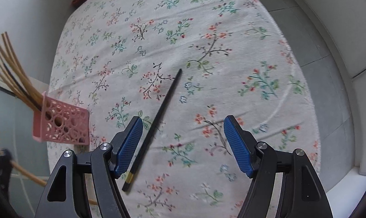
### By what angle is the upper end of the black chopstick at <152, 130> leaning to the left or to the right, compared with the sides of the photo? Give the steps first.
Ends: upper <181, 69>; lower <124, 191>
Result: 25 degrees right

